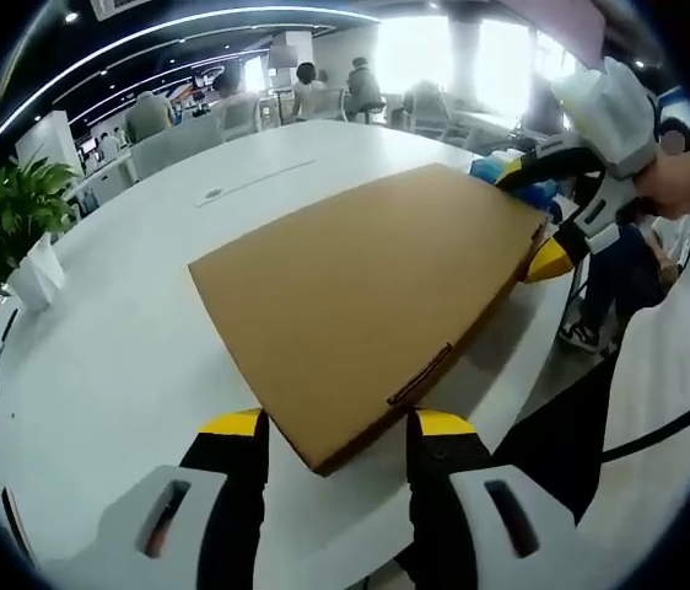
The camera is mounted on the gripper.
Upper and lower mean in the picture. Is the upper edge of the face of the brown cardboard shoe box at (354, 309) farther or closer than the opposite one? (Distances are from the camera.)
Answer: farther
